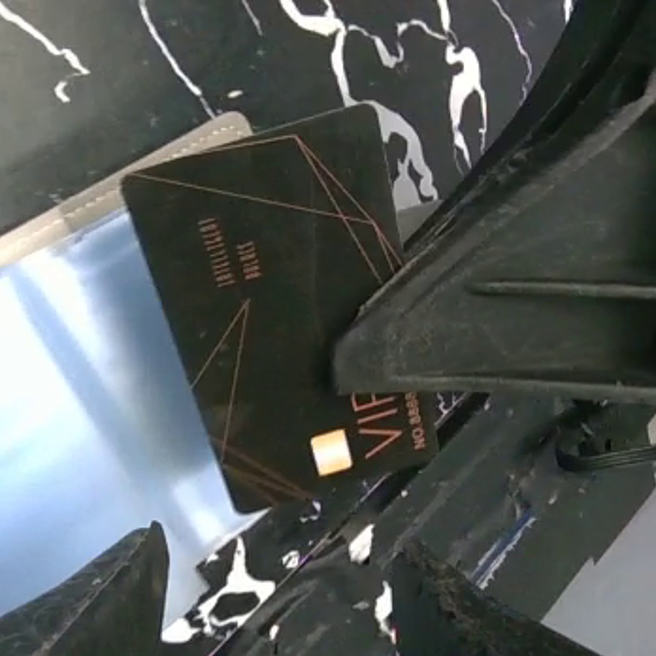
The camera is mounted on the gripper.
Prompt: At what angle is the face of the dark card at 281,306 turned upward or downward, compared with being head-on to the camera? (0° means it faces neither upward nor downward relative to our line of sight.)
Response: 14° downward

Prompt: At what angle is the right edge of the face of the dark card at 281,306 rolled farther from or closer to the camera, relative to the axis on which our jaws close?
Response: 9° farther from the camera

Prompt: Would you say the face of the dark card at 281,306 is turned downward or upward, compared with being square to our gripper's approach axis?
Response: upward

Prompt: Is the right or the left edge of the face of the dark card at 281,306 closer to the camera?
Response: the left edge

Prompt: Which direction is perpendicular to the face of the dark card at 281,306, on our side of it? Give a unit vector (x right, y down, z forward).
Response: x=0.20, y=0.27, z=-0.94

